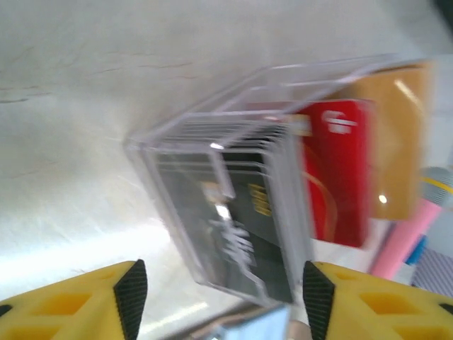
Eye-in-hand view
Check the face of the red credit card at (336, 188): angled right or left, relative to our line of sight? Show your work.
Normal (right, down, forward): x=-0.46, y=0.57, z=-0.68
Result: Left.
